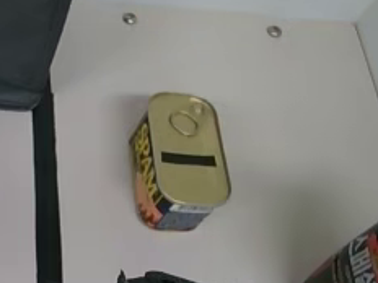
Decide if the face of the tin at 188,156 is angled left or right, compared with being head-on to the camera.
right
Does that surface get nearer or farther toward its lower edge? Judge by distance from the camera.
nearer
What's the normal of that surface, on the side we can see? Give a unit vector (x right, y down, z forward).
(0.36, -0.58, -0.73)
